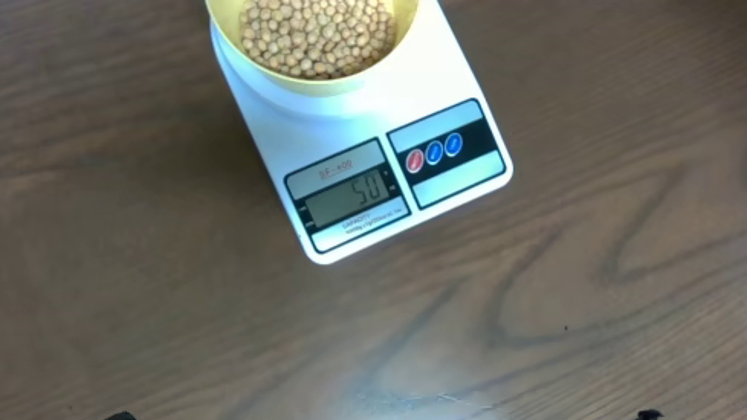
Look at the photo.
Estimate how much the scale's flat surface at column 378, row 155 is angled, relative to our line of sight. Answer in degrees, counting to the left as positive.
-7
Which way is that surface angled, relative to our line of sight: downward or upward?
up
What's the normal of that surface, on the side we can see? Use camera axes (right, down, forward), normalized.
(0.11, -0.14, -0.98)
